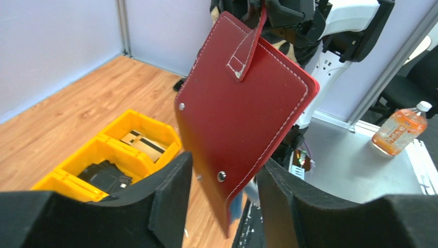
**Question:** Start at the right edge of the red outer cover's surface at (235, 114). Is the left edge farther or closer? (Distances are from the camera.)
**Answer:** Farther.

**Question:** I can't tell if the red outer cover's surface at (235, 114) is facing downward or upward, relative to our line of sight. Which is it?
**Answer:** Upward.

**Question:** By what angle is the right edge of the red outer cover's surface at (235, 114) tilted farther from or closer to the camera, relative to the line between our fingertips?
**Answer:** 45 deg closer to the camera.

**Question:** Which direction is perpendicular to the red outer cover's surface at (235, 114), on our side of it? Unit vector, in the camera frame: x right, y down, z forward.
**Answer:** x=-0.73, y=-0.10, z=-0.68

